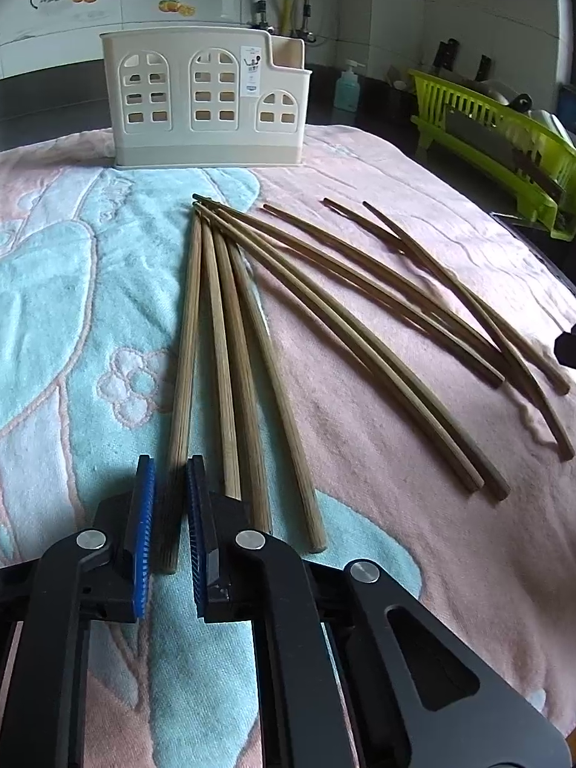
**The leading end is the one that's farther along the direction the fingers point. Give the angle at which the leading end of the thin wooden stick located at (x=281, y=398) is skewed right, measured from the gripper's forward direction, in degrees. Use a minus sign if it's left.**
-5

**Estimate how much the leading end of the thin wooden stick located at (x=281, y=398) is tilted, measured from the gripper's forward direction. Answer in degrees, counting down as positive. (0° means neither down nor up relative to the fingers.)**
-36

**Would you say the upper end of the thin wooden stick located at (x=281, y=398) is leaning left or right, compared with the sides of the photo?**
Left.

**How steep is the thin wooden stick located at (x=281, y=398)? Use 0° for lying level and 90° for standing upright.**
0 deg.

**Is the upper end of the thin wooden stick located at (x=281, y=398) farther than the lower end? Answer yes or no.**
Yes.

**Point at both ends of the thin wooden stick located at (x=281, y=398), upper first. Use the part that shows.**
(x=229, y=246) and (x=320, y=552)

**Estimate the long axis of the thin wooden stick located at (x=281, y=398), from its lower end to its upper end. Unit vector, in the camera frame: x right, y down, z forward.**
x=-0.26, y=-0.79, z=0.55

